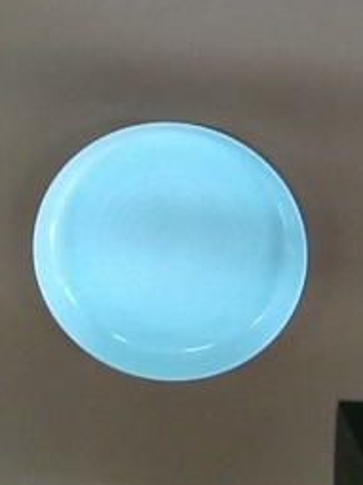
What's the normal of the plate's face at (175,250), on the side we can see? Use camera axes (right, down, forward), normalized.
(-0.07, 0.34, -0.94)
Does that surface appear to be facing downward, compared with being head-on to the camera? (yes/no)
Yes.
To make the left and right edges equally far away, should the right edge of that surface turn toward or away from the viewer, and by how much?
Turn it away from the viewer by 5 deg.
